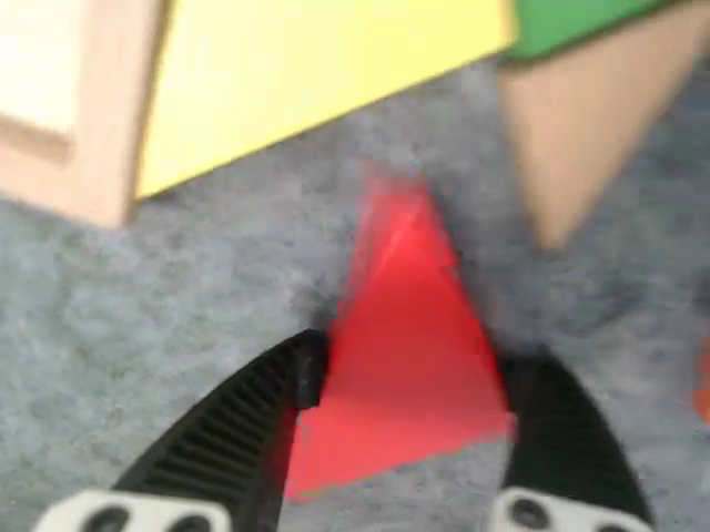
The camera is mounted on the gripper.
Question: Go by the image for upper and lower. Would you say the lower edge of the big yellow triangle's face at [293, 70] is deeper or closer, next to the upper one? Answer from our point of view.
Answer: deeper

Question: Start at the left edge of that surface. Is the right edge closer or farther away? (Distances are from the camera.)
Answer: closer

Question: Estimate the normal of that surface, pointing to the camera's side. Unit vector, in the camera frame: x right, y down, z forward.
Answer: x=-0.08, y=0.52, z=-0.85

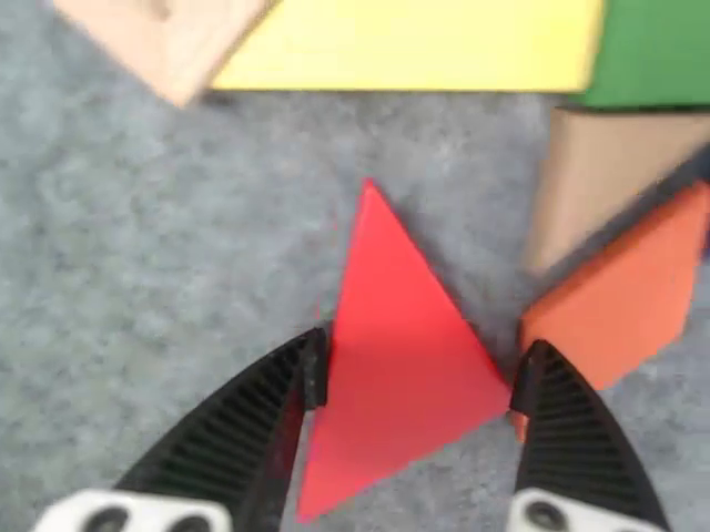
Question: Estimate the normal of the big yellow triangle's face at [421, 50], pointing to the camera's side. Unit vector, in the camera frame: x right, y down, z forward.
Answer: x=0.02, y=0.45, z=-0.89

